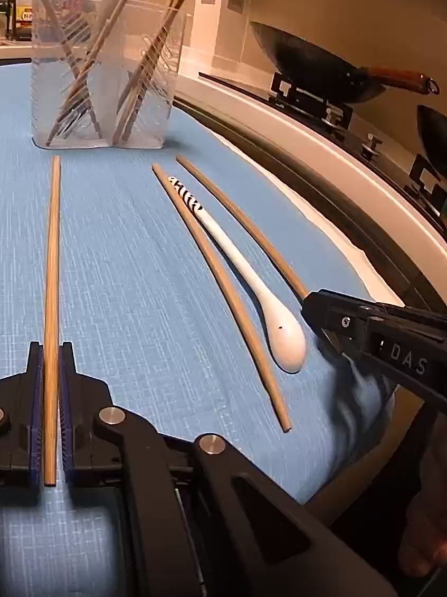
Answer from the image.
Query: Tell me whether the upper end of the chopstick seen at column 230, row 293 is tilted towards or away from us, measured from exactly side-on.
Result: Away.
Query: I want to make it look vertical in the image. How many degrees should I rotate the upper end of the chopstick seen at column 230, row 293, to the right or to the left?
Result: Turn it 27° right.
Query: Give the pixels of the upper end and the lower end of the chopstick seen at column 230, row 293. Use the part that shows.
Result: column 152, row 163 and column 287, row 431
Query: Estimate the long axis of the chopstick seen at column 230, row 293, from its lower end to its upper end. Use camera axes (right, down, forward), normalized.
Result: [-0.39, -0.75, 0.54]
